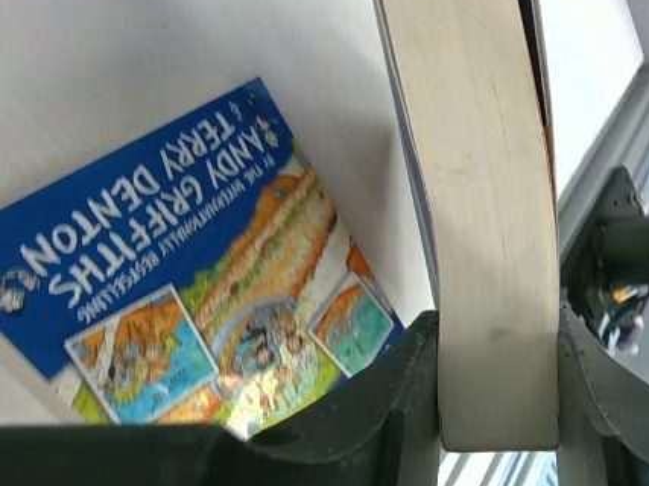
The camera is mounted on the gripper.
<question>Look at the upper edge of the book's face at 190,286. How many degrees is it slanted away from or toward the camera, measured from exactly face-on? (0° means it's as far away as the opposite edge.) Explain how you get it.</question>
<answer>Normal (right, down, forward): (0.64, -0.08, -0.76)
Result: 2 deg away</answer>
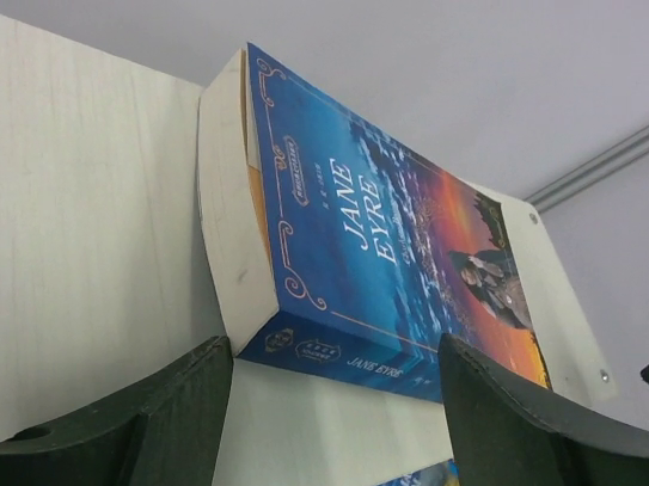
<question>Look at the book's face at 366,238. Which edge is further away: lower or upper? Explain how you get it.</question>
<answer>Normal (right, down, forward): (0.66, -0.46, -0.59)
Result: upper</answer>
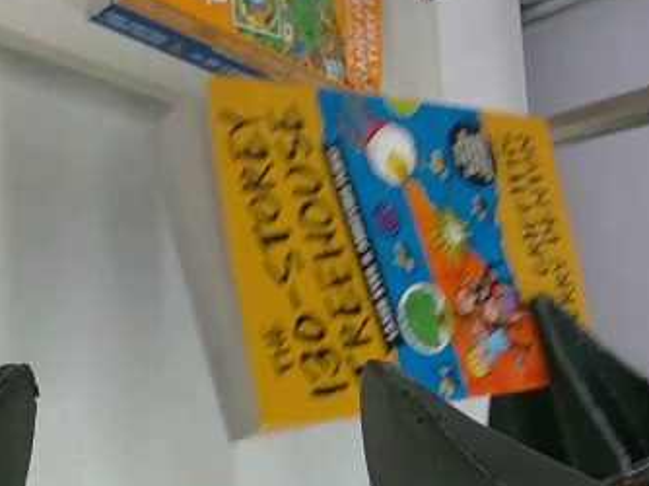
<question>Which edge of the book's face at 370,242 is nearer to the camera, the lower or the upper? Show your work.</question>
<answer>Normal (right, down, forward): (0.62, -0.25, -0.75)
Result: lower</answer>
